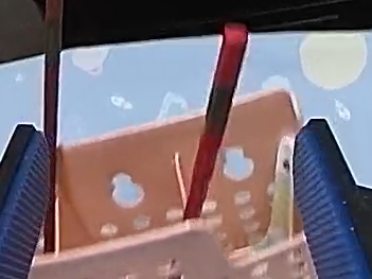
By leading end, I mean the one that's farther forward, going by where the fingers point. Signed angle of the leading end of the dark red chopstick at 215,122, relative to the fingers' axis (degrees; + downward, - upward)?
68
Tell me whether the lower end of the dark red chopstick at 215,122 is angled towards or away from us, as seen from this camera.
away
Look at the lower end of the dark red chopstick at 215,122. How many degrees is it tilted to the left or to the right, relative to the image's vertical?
14° left
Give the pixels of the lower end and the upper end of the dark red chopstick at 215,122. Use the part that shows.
190,219 and 238,24
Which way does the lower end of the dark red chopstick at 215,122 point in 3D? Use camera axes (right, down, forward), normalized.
[-0.13, 0.64, 0.76]
